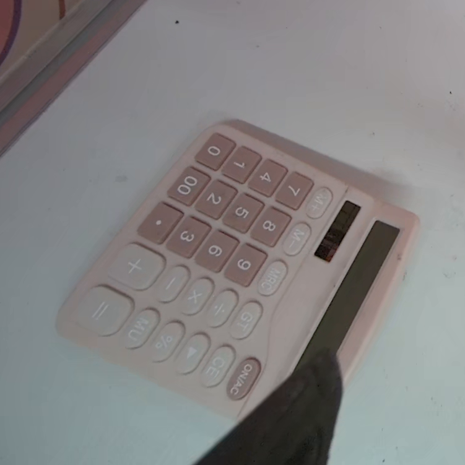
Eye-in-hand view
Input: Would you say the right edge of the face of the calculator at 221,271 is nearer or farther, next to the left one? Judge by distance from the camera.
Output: Nearer
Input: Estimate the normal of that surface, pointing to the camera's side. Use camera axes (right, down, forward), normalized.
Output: (-0.39, -0.19, -0.90)
